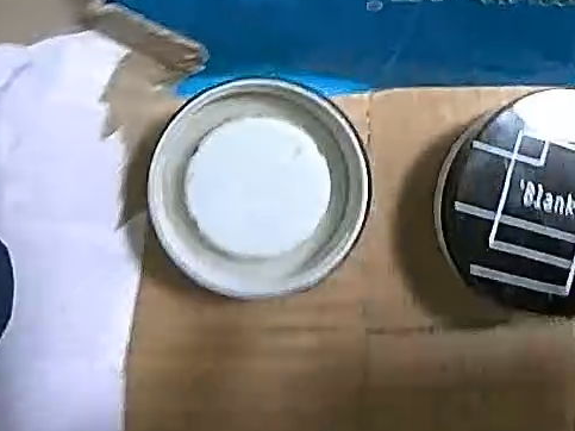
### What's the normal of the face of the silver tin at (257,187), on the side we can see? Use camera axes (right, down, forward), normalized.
(0.09, 0.11, -0.99)

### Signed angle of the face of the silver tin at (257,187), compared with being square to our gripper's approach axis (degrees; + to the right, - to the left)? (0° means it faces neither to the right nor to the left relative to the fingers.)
6

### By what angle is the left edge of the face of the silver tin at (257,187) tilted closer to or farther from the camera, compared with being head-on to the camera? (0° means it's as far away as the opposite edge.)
3° closer.

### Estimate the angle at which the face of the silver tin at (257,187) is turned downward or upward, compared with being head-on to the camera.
4° down.

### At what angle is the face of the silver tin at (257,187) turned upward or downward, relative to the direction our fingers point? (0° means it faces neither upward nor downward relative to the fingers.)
24° up.

